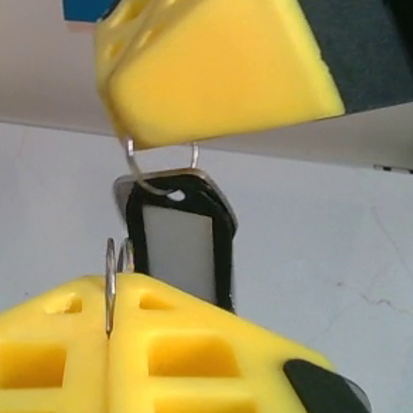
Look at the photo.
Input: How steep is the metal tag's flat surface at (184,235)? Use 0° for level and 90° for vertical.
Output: 76°
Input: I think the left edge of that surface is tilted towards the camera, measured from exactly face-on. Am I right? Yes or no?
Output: no
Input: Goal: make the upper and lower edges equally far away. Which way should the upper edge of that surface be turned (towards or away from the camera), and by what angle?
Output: turn it away from the camera by 31°
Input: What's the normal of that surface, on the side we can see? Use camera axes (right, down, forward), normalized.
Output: x=-0.11, y=0.46, z=-0.88
